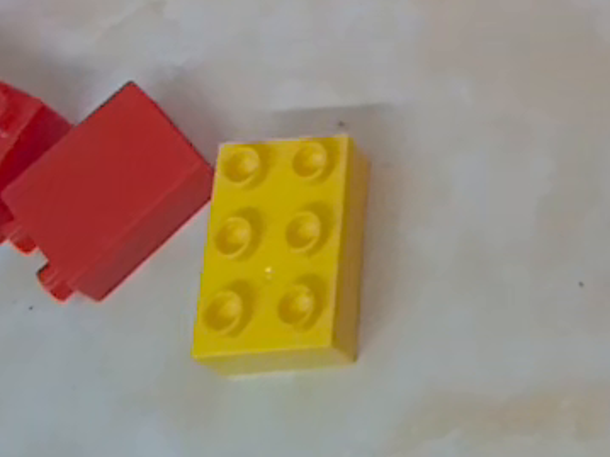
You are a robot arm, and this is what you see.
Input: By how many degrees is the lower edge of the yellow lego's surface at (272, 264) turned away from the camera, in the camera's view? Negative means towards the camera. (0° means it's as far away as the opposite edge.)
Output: -17
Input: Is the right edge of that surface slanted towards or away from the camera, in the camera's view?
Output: towards the camera
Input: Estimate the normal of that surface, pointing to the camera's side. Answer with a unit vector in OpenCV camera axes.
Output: [-0.29, -0.30, -0.91]
